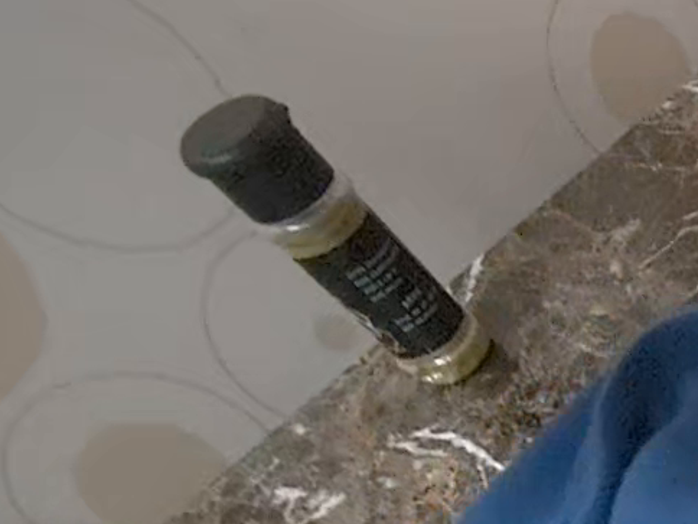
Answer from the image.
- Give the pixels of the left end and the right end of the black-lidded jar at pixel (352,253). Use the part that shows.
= (208,109) and (472,372)
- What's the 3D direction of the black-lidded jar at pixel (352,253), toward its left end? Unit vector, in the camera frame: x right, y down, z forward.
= x=-0.62, y=-0.68, z=-0.39
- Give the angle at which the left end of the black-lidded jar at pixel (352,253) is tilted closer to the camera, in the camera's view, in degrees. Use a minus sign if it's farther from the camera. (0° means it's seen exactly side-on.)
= 23
